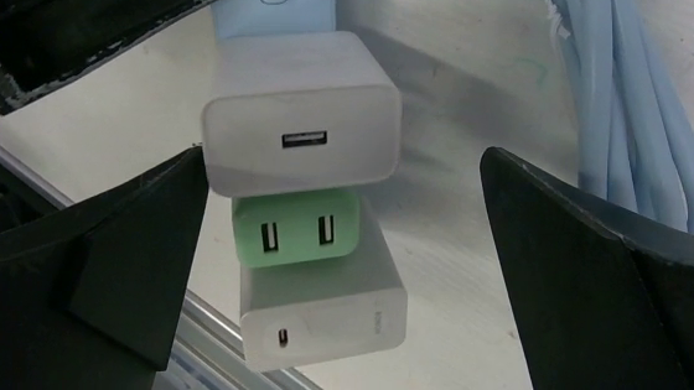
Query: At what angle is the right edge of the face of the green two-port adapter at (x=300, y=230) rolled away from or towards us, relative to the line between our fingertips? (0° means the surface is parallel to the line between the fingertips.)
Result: Away from us by 9 deg.
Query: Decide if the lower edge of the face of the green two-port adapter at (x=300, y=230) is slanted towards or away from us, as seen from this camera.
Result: Away from us.
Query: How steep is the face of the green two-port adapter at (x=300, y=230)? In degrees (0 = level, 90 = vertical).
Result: 35 deg.
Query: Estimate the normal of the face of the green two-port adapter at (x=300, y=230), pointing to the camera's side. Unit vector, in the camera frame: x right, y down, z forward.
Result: [0.16, 0.47, -0.87]
